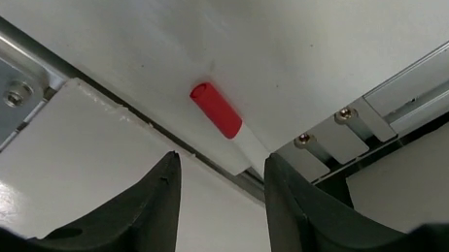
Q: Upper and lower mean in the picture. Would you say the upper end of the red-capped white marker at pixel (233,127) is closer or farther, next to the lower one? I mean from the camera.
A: Closer.
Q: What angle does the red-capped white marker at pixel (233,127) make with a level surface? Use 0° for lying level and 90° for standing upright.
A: 7 deg.
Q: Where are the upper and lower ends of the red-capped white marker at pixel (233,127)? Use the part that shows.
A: (197,85) and (270,170)
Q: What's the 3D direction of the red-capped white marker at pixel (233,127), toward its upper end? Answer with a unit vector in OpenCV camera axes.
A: x=-0.50, y=-0.57, z=-0.65
